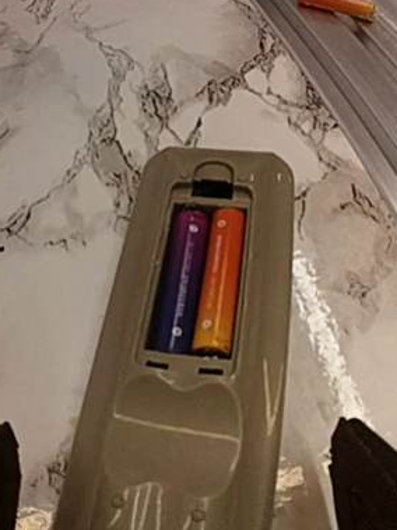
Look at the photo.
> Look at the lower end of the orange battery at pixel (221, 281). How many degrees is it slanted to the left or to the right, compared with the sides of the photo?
7° left
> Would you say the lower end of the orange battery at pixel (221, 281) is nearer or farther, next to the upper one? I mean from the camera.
nearer
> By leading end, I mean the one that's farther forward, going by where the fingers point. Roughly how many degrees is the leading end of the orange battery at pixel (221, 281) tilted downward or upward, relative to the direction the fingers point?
29° up
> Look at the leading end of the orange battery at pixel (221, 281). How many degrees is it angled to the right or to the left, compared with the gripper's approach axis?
11° right
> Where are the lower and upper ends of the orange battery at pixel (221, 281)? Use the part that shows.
(211, 355) and (230, 208)
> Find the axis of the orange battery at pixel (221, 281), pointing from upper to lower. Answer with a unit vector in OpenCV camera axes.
[-0.13, 0.86, -0.49]
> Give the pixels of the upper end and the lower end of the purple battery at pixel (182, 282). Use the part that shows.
(195, 210) and (168, 353)
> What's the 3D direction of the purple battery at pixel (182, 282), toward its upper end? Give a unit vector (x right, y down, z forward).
[0.15, -0.86, 0.49]
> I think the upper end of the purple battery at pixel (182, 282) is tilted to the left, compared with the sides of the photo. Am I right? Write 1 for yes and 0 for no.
0
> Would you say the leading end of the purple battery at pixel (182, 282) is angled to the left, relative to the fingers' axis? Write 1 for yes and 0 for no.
0
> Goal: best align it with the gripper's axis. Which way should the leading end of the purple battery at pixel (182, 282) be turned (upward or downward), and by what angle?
turn it 29° down
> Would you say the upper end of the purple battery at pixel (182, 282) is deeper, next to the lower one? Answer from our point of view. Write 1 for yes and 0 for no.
1
